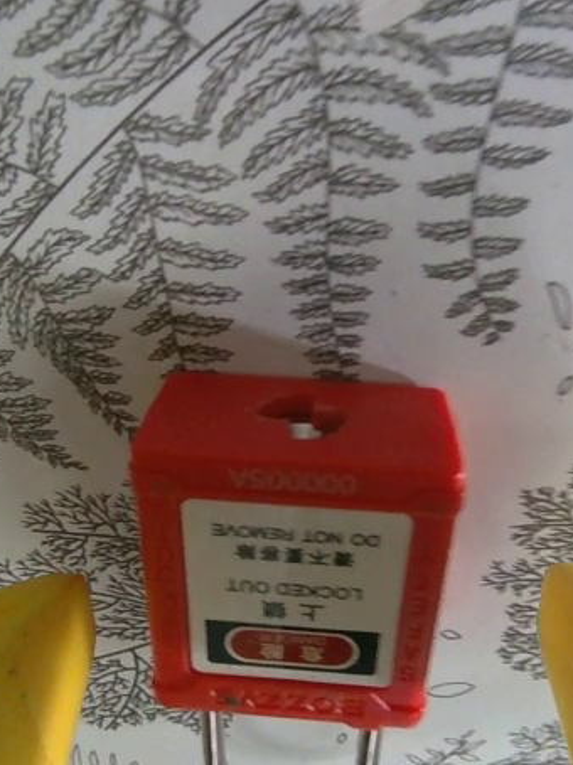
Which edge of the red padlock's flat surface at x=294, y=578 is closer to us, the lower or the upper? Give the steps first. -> Normal (right, down, forward): [-0.10, 0.46, -0.88]
Result: upper
